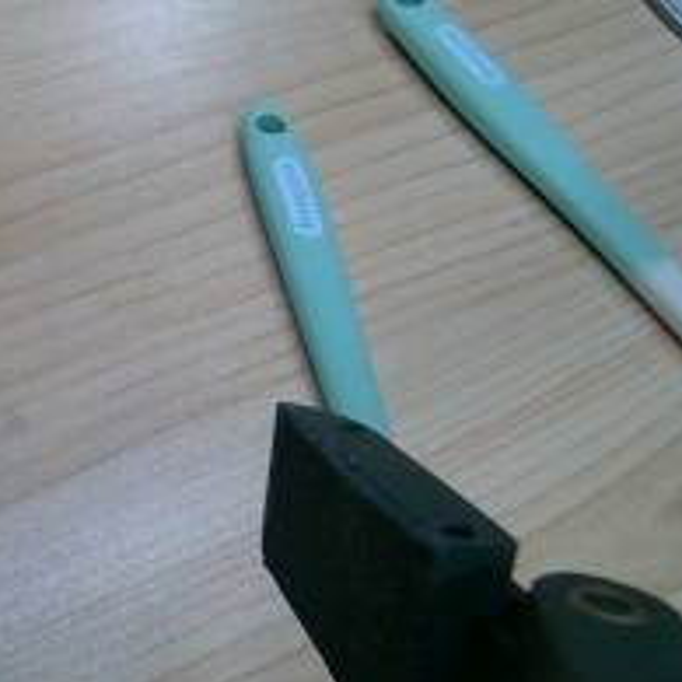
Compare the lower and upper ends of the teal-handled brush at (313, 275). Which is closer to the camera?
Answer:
the lower end
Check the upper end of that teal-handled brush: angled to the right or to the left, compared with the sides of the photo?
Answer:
to the left
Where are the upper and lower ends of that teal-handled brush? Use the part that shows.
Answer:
(259, 105) and (365, 441)
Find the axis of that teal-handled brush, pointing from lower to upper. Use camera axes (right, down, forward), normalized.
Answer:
x=-0.27, y=-0.86, z=0.43
